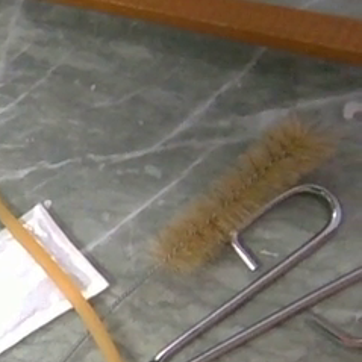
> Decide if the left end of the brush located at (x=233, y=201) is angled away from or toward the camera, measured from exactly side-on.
Toward
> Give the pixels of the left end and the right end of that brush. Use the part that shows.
(x=162, y=266) and (x=314, y=127)
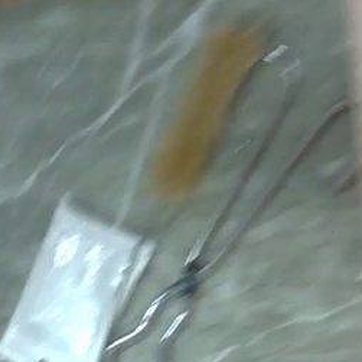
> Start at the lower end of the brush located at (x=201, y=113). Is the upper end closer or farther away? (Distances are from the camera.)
Farther away
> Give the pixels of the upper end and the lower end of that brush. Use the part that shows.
(x=243, y=17) and (x=163, y=199)
